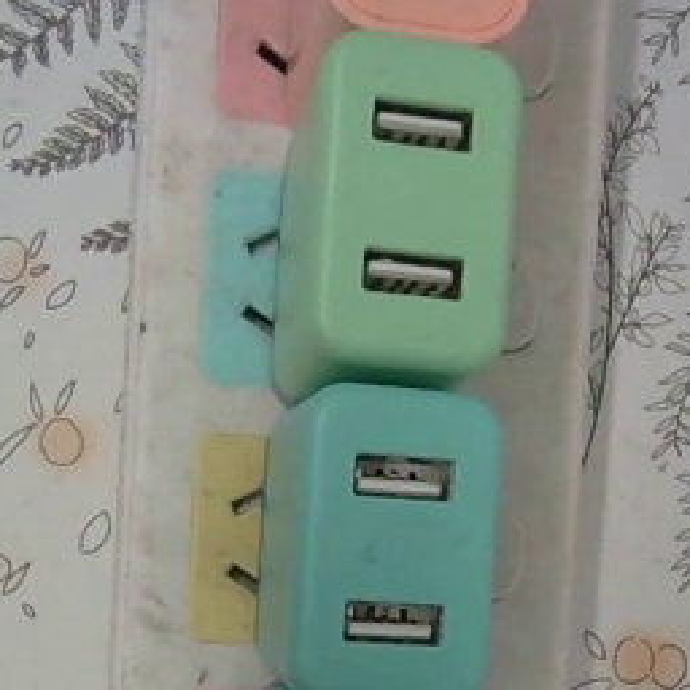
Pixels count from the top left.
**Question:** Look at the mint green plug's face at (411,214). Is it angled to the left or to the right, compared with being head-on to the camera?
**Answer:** right

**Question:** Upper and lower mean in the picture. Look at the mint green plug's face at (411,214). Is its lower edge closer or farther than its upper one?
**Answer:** closer

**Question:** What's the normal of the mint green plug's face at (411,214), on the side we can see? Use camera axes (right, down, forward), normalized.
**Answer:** [0.15, -0.21, -0.97]

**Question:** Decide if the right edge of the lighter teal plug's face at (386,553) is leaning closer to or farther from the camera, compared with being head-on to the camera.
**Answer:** farther

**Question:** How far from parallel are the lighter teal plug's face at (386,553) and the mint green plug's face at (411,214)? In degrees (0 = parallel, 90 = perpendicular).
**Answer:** 2°

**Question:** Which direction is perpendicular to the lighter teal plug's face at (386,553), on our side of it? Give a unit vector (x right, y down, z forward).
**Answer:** [0.15, -0.18, -0.97]

